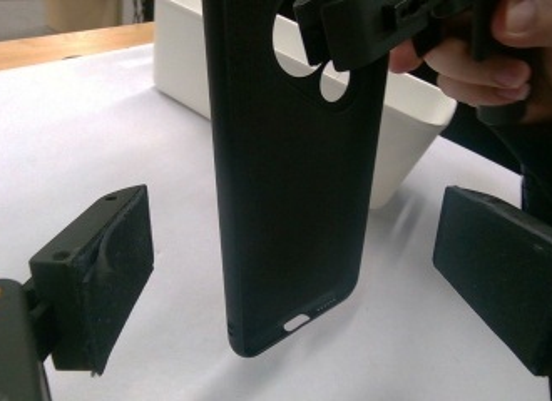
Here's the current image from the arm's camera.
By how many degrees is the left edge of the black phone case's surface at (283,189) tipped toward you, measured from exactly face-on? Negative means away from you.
42
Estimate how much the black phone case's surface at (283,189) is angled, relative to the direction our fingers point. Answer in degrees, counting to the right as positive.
36
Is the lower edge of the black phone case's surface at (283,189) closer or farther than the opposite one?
Farther.
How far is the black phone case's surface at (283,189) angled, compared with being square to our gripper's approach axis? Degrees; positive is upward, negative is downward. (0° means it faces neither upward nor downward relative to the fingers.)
-6
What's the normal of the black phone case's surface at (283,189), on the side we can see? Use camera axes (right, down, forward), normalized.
(0.62, 0.34, -0.70)
